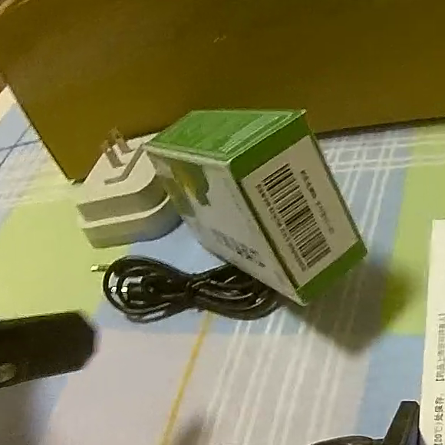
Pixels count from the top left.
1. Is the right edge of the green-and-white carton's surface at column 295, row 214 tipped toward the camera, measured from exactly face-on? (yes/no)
No.
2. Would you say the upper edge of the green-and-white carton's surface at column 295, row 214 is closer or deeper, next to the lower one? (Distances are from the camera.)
Closer.
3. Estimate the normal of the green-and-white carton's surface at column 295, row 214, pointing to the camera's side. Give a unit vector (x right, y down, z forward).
(0.29, 0.14, -0.95)
